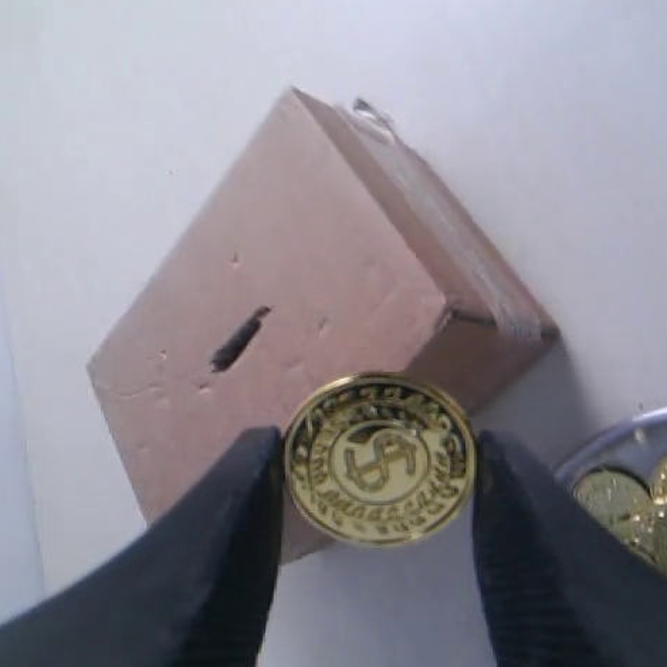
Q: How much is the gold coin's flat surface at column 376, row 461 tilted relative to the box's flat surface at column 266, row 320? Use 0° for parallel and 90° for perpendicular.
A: 37 degrees
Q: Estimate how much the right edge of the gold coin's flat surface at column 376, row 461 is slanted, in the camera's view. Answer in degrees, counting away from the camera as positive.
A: -5
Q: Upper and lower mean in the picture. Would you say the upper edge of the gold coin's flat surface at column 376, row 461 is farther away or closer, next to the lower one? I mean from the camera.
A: Closer
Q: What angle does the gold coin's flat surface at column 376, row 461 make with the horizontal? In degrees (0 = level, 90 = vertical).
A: 37 degrees
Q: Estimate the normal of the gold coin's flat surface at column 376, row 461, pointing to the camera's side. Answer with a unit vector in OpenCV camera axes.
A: x=-0.14, y=0.28, z=-0.95
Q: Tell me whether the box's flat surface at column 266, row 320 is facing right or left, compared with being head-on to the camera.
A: Left
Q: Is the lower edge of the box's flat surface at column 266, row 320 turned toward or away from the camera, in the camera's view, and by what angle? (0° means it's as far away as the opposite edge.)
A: 5 degrees toward the camera
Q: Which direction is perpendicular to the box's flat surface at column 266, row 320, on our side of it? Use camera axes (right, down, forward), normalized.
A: x=-0.65, y=-0.04, z=-0.76
